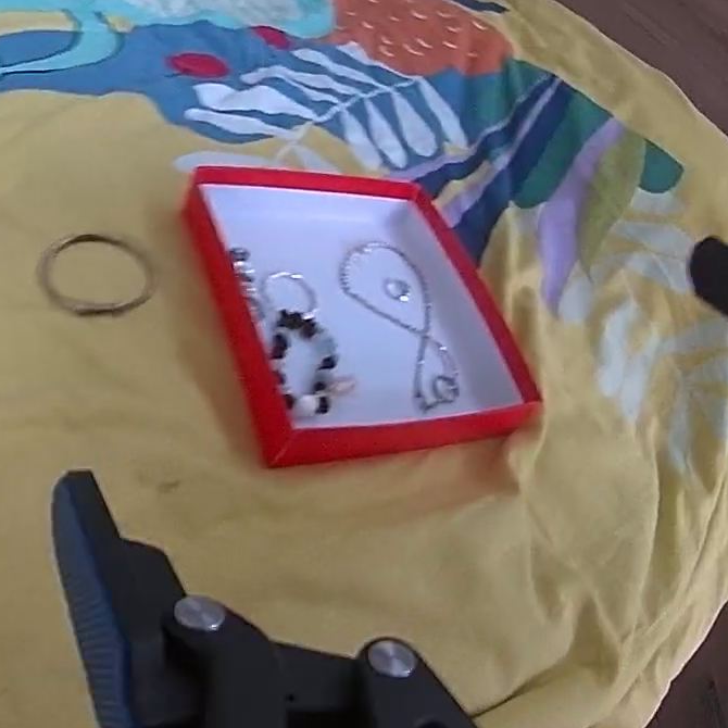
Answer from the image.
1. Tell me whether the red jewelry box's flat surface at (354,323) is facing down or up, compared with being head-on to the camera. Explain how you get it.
Normal (right, down, forward): x=0.46, y=-0.60, z=-0.65
Result: Up
